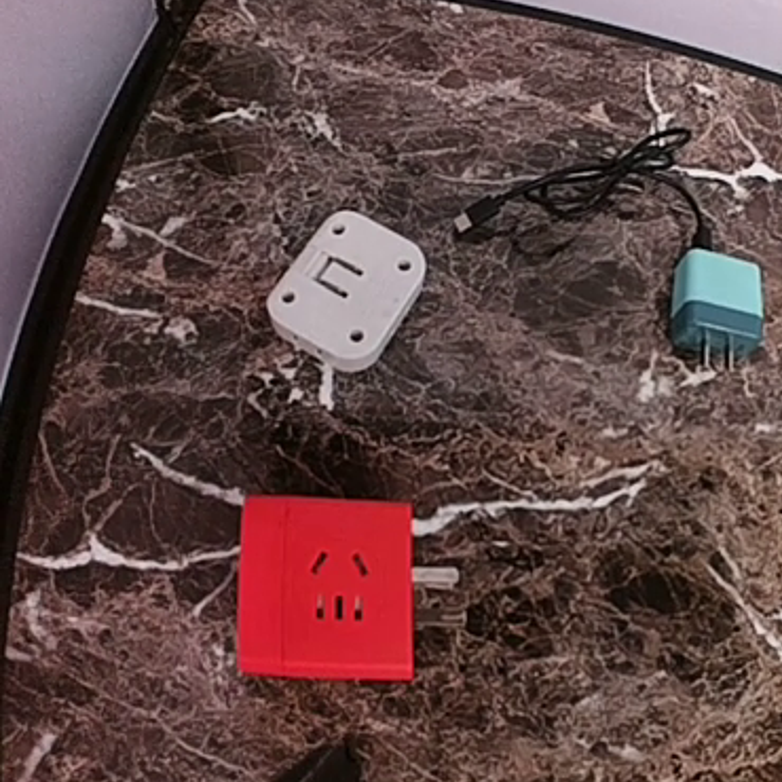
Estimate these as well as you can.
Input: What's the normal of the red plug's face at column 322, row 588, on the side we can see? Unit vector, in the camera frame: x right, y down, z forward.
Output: [0.00, -0.36, -0.93]
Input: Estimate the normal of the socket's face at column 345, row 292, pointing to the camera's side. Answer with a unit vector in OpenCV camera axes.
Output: [0.01, -0.34, -0.94]
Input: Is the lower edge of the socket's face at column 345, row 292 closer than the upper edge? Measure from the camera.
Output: yes
